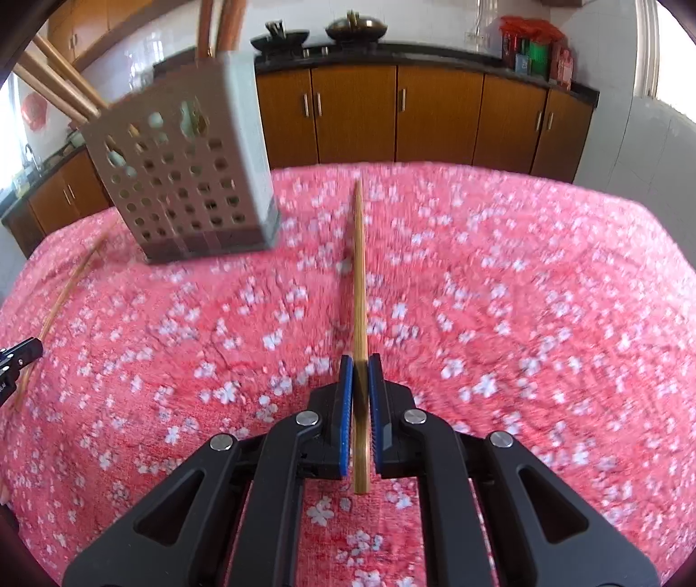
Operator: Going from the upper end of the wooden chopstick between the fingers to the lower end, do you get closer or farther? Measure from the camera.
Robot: closer
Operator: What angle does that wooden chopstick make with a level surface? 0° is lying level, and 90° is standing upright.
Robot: 2°
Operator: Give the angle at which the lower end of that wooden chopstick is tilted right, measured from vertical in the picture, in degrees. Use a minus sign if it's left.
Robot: 1
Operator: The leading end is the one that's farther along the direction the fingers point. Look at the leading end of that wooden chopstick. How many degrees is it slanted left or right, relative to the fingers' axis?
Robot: 1° left
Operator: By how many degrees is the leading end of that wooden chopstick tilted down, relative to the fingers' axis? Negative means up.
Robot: -32
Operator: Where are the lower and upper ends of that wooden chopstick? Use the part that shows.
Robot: <362, 493> and <358, 179>
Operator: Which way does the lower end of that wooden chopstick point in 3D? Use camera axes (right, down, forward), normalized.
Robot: [-0.02, 0.73, -0.68]
